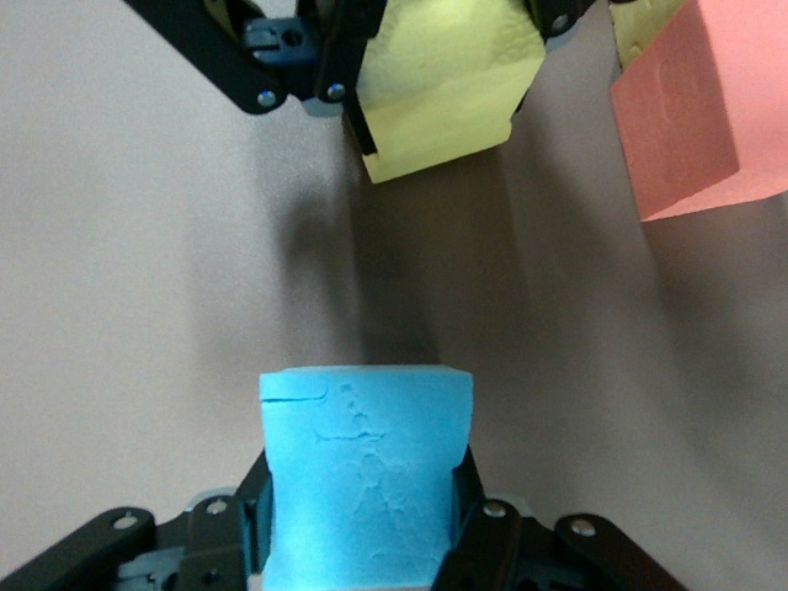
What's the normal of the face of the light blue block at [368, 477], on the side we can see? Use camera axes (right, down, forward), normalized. x=0.08, y=-0.12, z=-0.99
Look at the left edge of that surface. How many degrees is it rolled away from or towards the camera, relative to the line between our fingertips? 5° towards
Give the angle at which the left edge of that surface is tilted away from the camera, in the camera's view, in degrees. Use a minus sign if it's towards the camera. -2
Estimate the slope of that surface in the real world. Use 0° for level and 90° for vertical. 3°
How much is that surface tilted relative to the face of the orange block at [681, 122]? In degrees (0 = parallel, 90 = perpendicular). 88°
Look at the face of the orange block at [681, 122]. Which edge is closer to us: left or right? right
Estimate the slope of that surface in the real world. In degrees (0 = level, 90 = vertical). 89°
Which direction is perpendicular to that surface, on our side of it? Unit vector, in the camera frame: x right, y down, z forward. x=-0.99, y=0.15, z=-0.06
